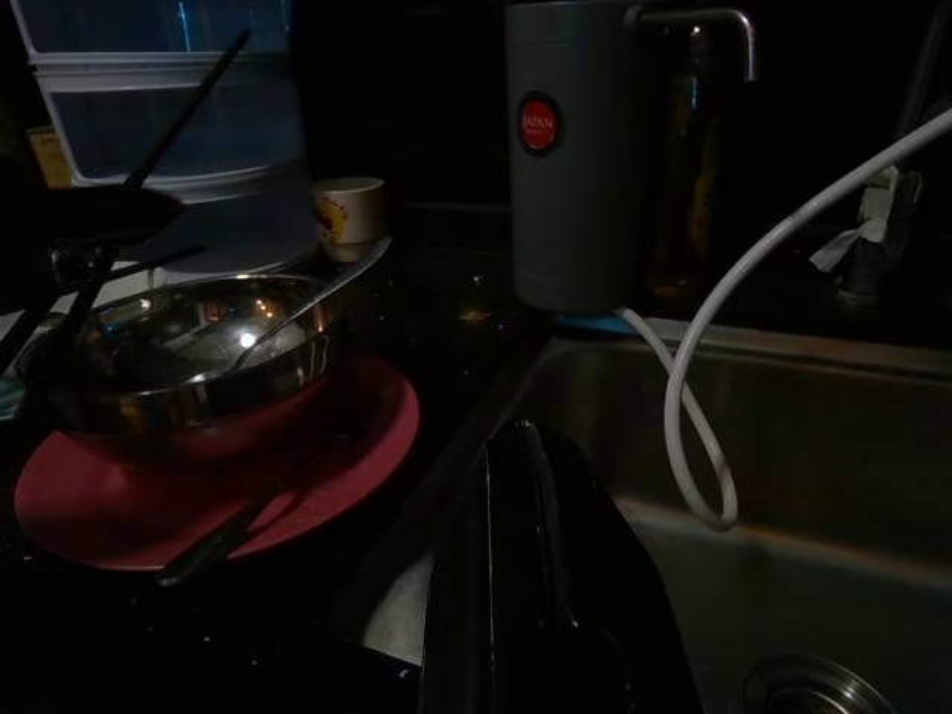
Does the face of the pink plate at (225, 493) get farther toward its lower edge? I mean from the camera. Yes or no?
No

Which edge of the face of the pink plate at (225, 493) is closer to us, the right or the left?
Right

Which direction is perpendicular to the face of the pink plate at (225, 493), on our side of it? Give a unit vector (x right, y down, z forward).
(-0.08, -0.89, -0.45)

